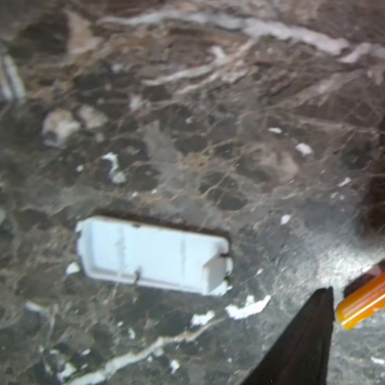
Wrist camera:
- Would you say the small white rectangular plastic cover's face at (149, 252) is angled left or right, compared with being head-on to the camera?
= left
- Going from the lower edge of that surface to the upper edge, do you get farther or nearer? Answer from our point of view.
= nearer
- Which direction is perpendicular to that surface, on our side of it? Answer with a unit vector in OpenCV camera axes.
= [-0.58, 0.36, -0.73]
